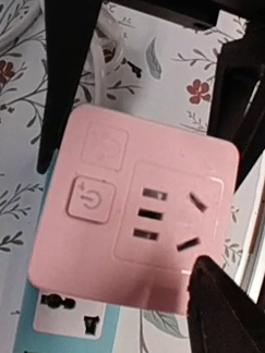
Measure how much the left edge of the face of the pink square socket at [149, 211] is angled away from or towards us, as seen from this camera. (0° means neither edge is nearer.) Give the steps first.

Normal (right, down, forward): [0.25, -0.10, -0.96]
Result: 17 degrees towards

